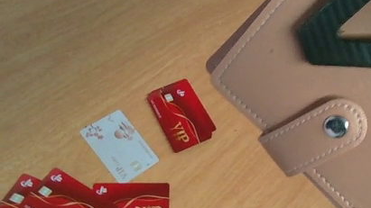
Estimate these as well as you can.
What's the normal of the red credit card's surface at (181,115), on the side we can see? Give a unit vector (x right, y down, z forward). (0.11, -0.44, -0.89)
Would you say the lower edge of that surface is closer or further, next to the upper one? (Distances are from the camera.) Closer
